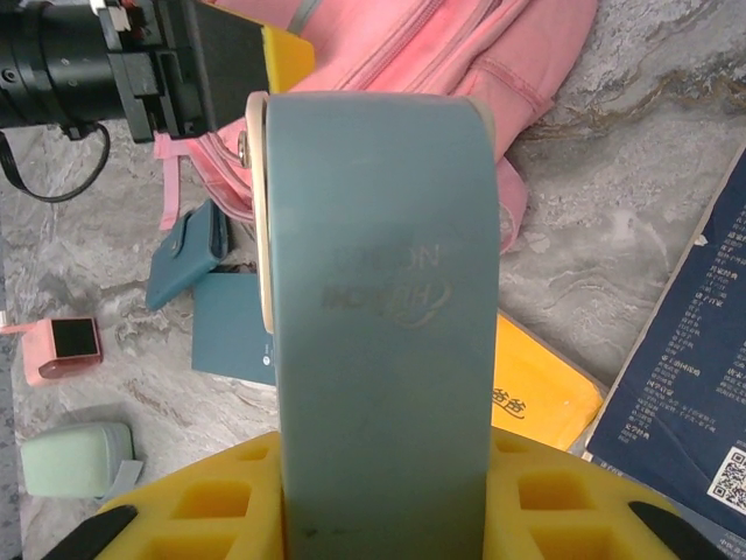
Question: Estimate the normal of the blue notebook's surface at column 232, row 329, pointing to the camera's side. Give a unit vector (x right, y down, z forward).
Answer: x=-0.54, y=-0.04, z=-0.84

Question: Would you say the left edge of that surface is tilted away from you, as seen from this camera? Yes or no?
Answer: Yes.

